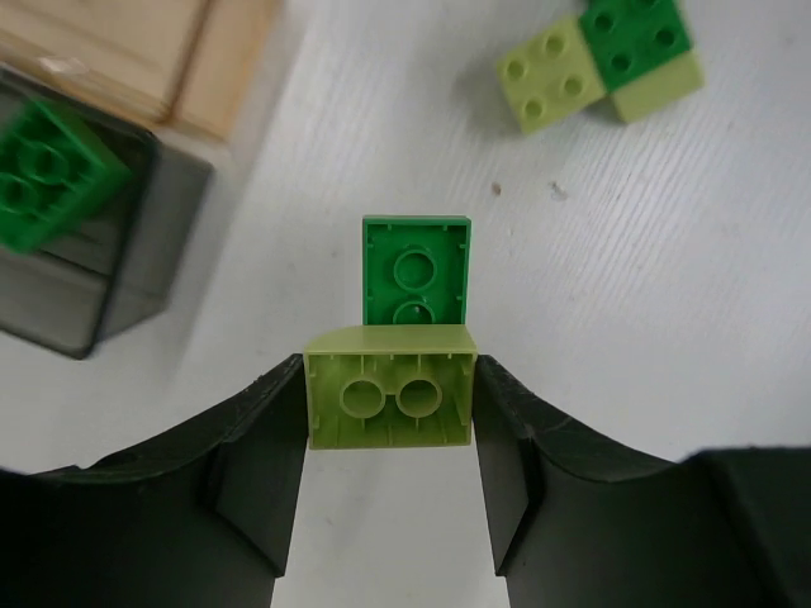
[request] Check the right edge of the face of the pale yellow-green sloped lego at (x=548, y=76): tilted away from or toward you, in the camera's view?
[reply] Toward.
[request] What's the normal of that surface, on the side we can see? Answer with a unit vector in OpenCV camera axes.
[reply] [-0.41, 0.32, -0.86]
